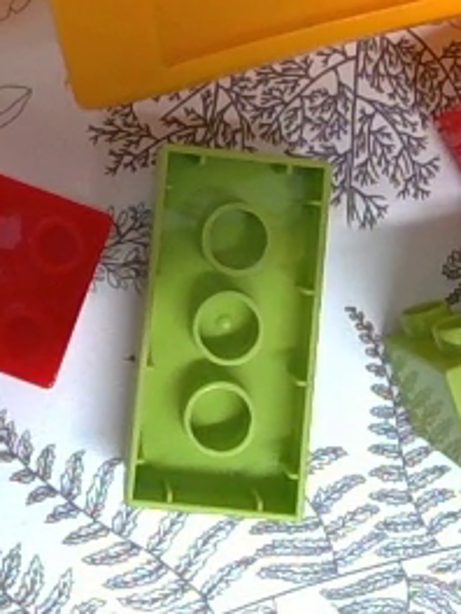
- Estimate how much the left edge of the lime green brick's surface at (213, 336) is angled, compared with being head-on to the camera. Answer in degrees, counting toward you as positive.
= 7
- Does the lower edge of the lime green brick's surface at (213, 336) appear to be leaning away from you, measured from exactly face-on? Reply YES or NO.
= YES
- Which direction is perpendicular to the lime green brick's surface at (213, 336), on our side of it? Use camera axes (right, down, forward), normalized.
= [0.14, 0.14, -0.98]
